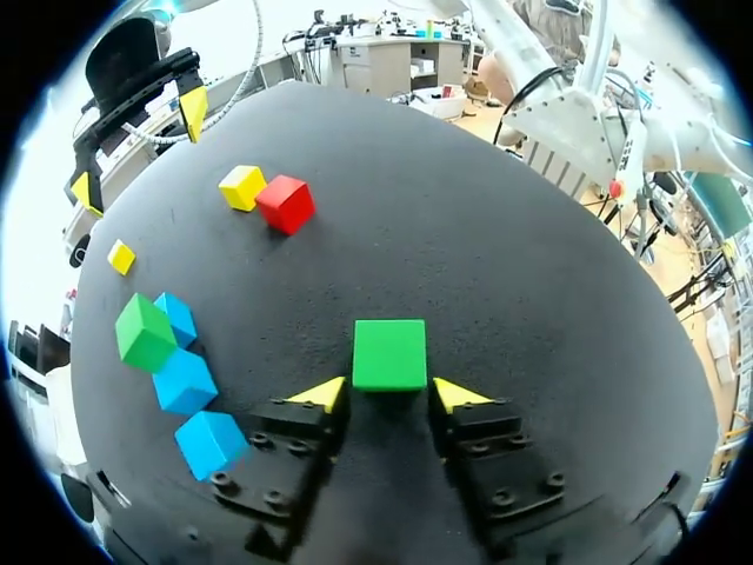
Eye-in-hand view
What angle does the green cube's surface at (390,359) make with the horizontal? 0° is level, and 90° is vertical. 1°
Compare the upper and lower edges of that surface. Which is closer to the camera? the lower edge
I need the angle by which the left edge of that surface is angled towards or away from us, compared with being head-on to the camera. 3° away from us
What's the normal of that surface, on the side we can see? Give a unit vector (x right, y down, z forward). (-0.10, -0.46, -0.88)
